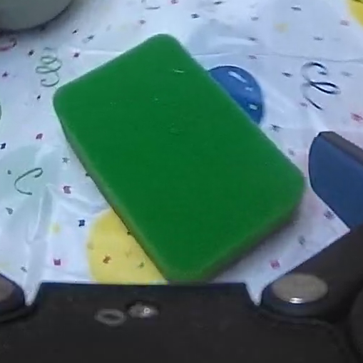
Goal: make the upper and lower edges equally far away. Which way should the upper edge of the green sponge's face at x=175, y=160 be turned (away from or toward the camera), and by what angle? turn it toward the camera by 25°
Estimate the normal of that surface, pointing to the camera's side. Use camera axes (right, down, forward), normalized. (-0.05, -0.39, -0.92)
